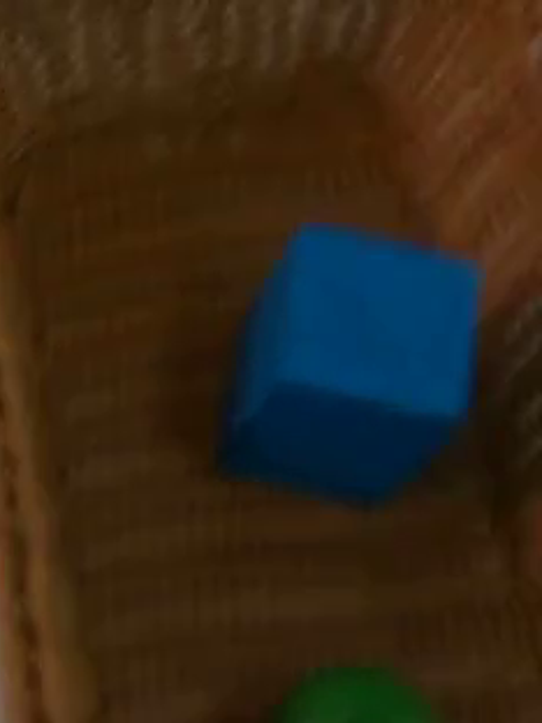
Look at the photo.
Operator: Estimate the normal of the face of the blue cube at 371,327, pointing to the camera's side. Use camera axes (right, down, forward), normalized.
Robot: [0.26, -0.46, -0.85]
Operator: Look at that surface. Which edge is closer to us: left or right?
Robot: Left
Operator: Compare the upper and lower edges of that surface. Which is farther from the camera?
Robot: Upper
